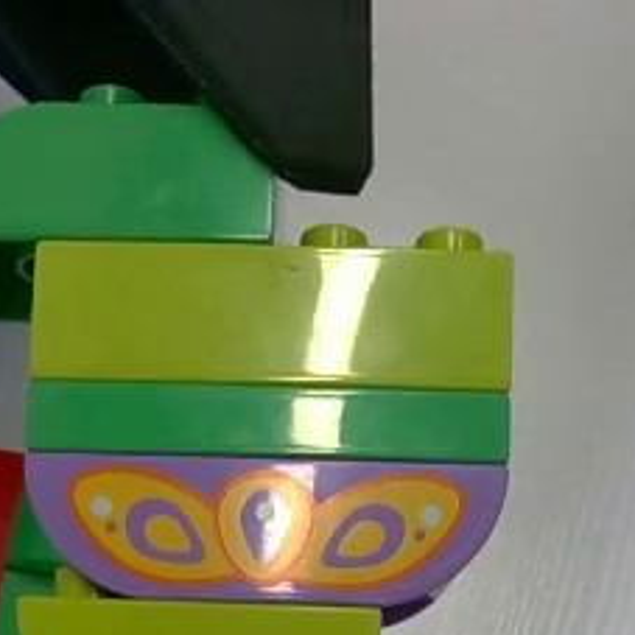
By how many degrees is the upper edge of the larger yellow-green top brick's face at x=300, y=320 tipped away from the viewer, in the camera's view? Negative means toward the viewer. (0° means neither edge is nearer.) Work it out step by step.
Normal (right, down, forward): [0.01, -0.37, -0.93]
Result: 22

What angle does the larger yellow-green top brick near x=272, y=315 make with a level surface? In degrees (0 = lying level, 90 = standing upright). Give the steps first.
Ends: right x=513, y=316; left x=28, y=314
Axis, left to right (right, down, forward): [1.00, 0.01, 0.00]
Up: [0.03, -0.47, -0.88]
Result: 1°

